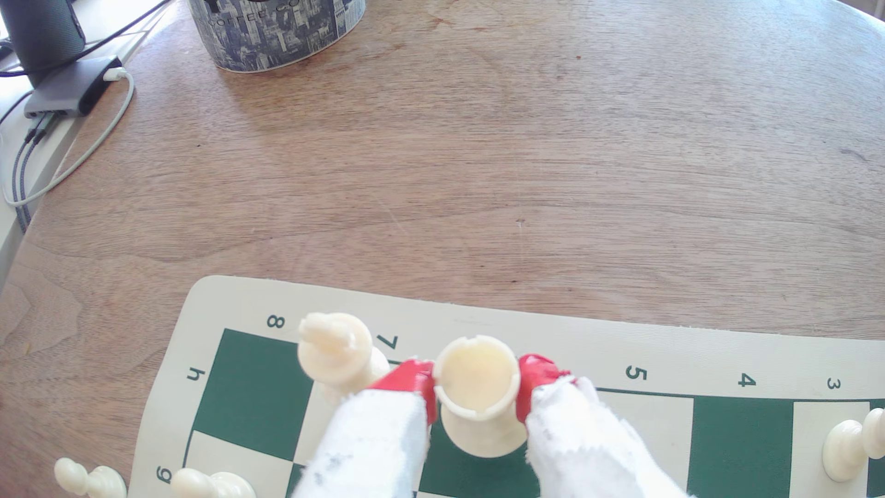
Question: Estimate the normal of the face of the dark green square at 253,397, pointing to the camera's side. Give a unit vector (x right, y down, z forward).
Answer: x=-0.10, y=-0.56, z=-0.83

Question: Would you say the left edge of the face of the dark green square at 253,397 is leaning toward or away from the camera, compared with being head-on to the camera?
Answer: Away

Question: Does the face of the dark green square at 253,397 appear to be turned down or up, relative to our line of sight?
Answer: Up

